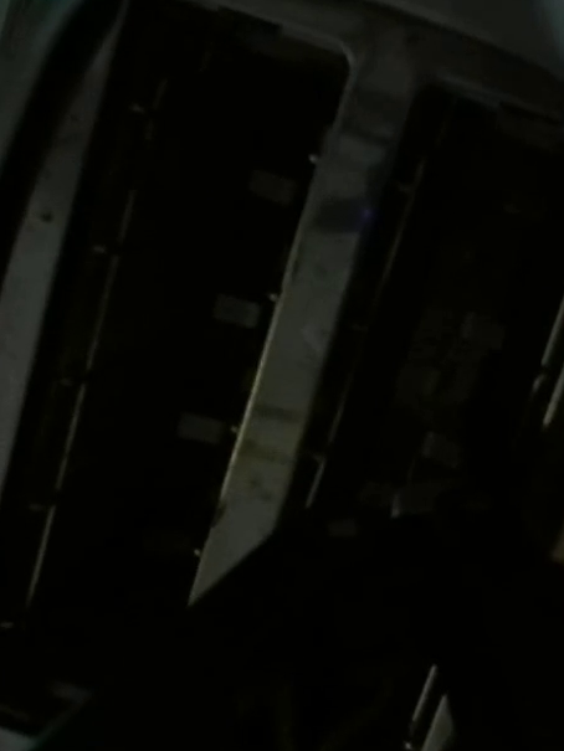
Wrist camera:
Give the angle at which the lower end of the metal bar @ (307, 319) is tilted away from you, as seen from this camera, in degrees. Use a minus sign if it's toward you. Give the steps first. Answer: Ends: lower (218, 605); upper (396, 34)
Axis, upper to lower (right, down, forward): (-0.28, 0.92, 0.29)
Result: 15
